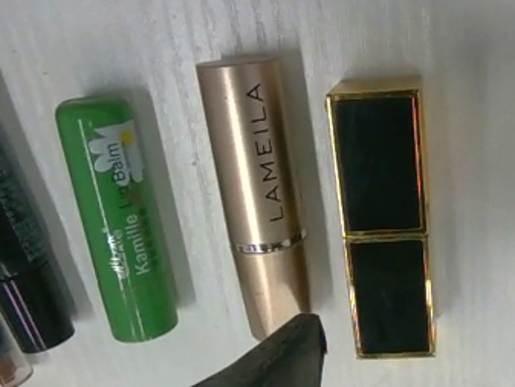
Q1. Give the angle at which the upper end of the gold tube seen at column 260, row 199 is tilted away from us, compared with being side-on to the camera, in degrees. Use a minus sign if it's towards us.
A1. -17

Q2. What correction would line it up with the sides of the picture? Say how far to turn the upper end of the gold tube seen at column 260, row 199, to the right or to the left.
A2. Turn it 11° right

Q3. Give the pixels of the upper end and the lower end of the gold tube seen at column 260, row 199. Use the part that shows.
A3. column 233, row 56 and column 286, row 334

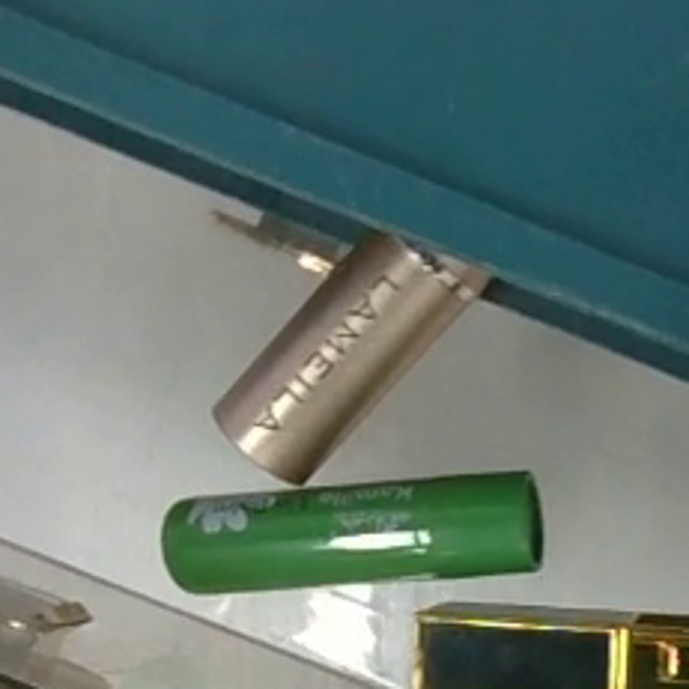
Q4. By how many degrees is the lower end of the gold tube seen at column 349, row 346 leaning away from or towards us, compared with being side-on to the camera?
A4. 7° away

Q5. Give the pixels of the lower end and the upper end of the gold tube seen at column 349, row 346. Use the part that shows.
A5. column 244, row 456 and column 454, row 237

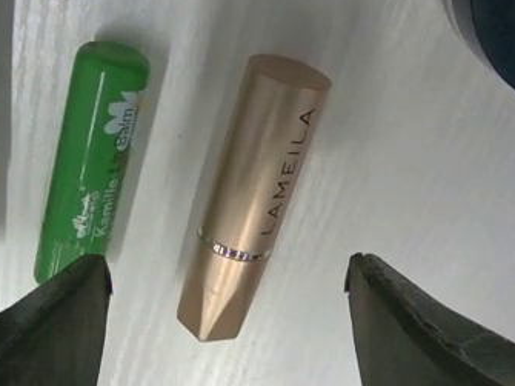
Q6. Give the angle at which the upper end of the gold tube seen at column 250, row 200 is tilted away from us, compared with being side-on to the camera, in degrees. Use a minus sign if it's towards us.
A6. -28

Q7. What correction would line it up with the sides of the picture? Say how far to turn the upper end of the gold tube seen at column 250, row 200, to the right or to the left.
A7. Turn it 17° left

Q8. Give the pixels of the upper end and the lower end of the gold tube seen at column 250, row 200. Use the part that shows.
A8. column 293, row 60 and column 207, row 342

